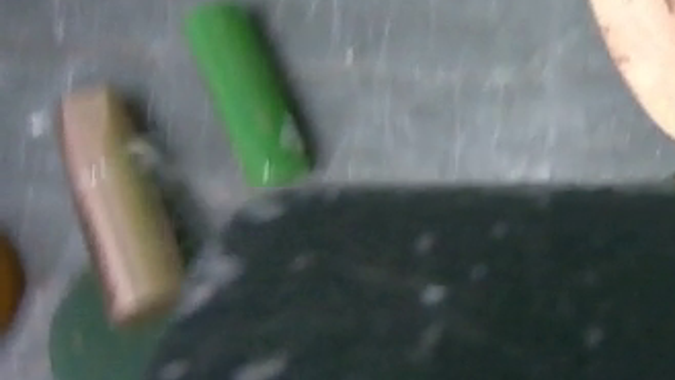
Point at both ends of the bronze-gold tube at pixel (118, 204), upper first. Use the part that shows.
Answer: (79, 91) and (157, 316)
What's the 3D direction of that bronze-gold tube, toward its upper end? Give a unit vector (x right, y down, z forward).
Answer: x=-0.39, y=-0.85, z=0.36
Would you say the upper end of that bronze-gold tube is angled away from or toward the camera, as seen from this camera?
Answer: away from the camera
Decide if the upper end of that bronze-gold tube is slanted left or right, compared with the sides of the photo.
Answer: left
